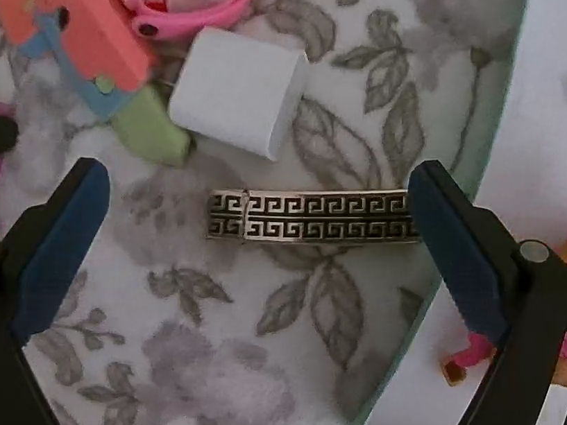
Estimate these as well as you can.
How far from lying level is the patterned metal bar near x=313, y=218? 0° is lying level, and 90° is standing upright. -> 1°
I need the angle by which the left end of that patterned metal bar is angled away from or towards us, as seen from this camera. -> away from us by 7°
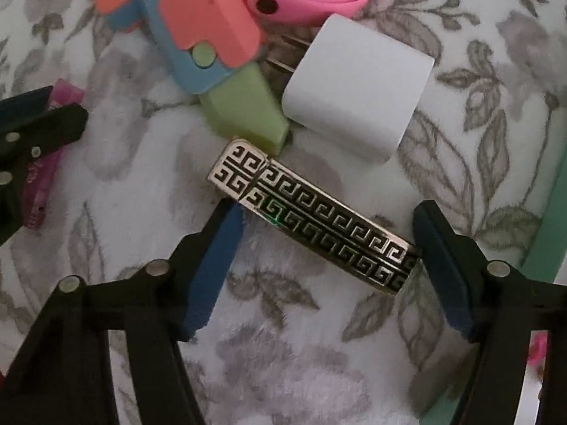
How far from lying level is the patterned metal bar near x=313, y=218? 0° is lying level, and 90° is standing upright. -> 3°
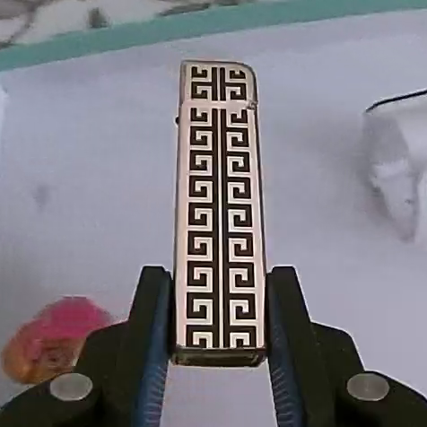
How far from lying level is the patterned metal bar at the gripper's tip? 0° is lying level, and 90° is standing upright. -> 7°
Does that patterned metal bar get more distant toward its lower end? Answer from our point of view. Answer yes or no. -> no
